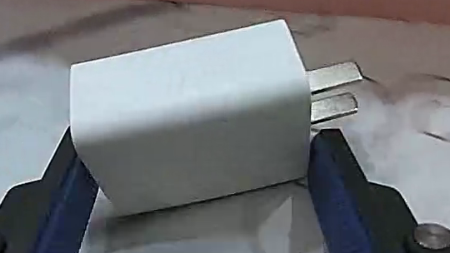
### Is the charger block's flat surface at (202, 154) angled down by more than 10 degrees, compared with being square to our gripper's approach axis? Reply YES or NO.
YES

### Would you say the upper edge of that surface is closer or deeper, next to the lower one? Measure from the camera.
closer

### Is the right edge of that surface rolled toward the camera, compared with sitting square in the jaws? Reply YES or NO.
NO

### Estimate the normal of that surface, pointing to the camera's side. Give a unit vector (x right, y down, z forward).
x=0.18, y=0.79, z=-0.58

